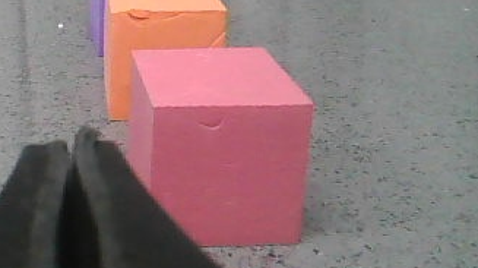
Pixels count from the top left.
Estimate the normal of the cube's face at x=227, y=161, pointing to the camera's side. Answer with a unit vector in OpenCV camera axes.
(0.24, 0.45, -0.86)
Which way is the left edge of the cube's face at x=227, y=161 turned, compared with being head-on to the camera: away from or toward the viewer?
Toward.
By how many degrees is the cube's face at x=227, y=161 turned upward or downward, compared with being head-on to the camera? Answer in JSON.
{"direction": "down", "degrees": 30}
